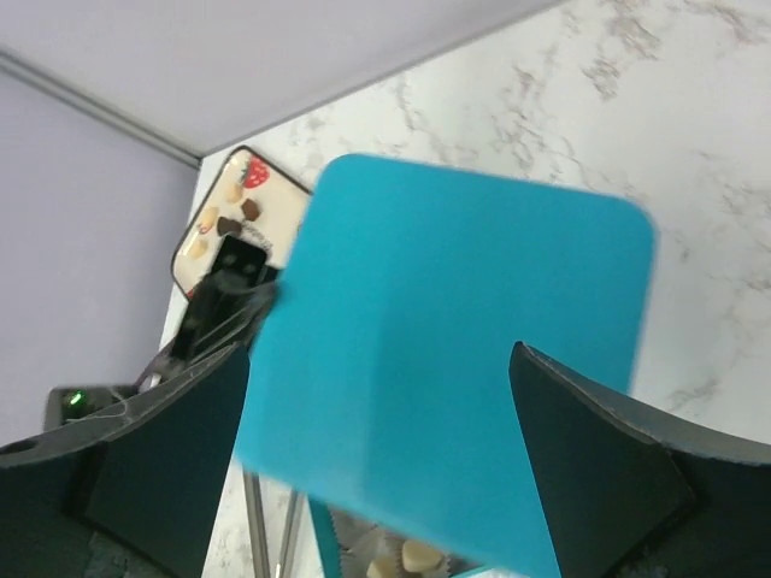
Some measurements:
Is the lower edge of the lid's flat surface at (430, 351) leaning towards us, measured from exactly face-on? yes
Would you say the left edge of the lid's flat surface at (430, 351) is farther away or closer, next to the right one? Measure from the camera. farther away
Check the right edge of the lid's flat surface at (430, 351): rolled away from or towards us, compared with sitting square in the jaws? towards us
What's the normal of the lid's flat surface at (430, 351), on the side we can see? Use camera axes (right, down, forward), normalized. (-0.25, -0.30, -0.92)
